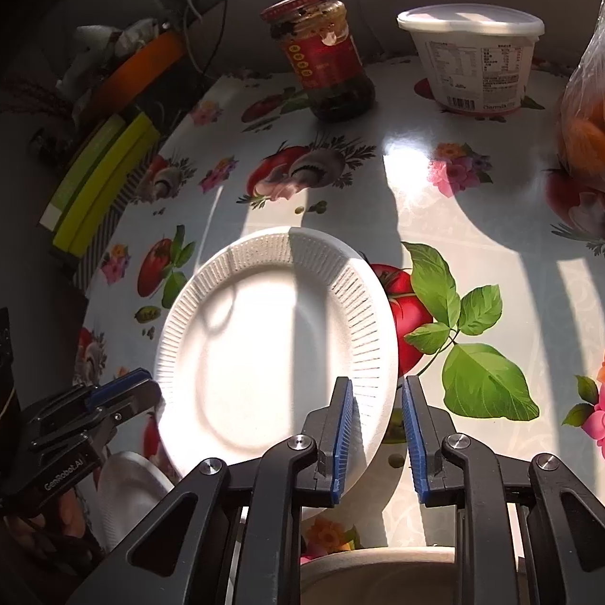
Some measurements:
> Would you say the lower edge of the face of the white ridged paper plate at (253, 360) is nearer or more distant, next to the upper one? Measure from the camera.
nearer
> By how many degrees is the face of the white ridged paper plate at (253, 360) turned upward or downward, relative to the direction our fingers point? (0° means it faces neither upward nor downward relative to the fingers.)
up by 37 degrees
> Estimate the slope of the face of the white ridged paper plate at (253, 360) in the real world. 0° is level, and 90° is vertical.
2 degrees
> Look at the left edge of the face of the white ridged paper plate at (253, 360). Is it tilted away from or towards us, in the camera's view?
away
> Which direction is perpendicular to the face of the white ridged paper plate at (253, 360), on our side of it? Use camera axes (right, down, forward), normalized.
(-0.45, -0.39, -0.80)
